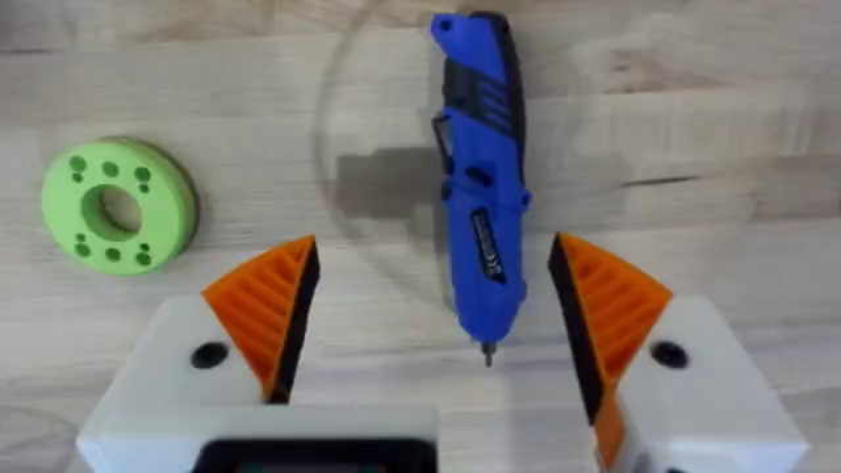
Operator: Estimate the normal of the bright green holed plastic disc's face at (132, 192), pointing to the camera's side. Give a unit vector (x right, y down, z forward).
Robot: (0.01, 0.33, -0.94)
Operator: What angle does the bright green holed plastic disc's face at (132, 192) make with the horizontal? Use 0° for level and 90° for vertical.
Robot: 0°
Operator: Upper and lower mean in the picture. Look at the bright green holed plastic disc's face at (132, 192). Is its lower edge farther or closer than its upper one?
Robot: farther
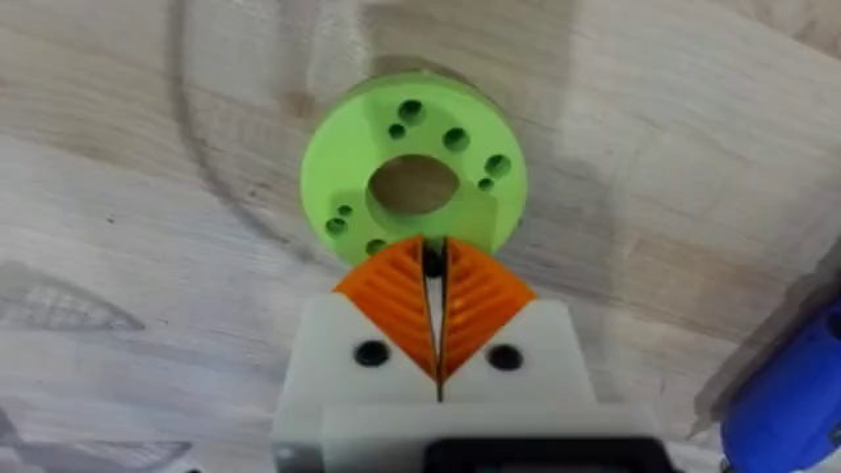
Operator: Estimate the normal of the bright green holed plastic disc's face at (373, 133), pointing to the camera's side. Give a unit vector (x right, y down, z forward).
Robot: (0.00, 0.54, -0.84)
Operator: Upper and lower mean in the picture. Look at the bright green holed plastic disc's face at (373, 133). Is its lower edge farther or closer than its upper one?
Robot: farther
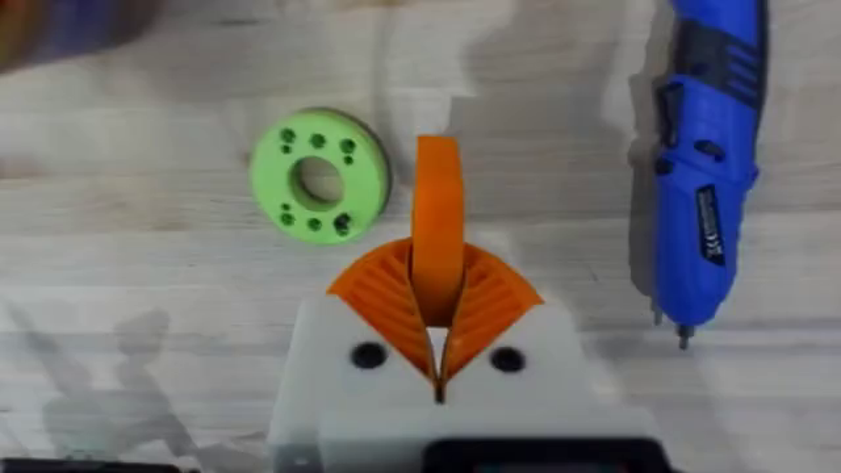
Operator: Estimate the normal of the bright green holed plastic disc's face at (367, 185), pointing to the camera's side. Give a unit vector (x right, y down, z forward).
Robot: (-0.12, 0.42, -0.90)
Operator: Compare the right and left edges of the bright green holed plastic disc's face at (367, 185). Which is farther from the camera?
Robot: left
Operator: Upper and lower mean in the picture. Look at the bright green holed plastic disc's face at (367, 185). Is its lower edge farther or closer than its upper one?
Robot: farther
